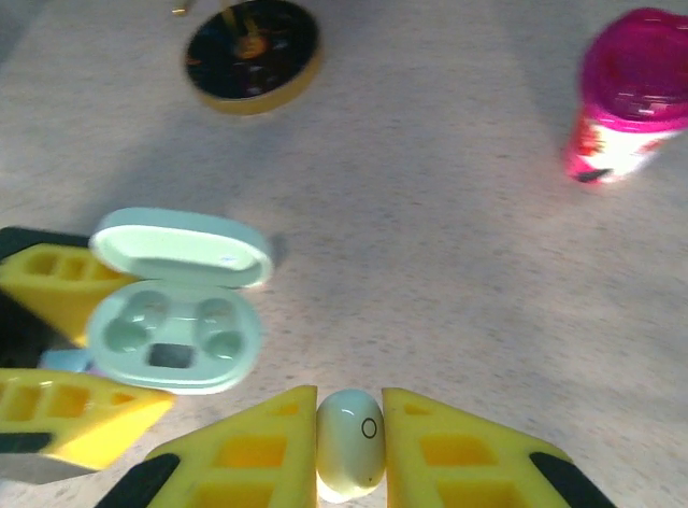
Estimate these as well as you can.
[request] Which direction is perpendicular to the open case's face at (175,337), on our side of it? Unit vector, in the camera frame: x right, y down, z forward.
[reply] x=0.20, y=-0.54, z=-0.82
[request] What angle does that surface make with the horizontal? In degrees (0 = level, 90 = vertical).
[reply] 22 deg
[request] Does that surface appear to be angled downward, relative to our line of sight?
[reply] no
